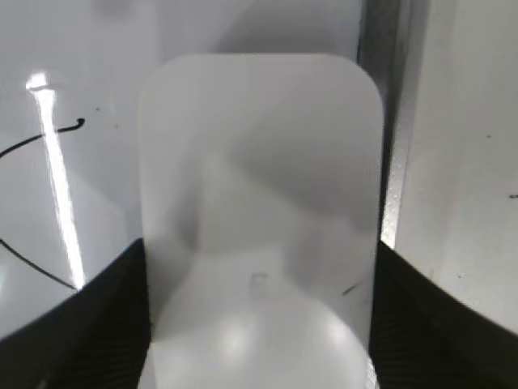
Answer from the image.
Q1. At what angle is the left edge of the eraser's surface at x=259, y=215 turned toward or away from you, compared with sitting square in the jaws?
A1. Away from me by 4°.

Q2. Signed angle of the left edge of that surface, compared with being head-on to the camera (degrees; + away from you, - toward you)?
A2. 3

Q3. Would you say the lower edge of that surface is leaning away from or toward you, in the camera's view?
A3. Away from me.

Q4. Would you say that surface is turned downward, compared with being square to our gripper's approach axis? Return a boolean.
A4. False

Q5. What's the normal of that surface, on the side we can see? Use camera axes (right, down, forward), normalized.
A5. x=-0.05, y=0.22, z=-0.97

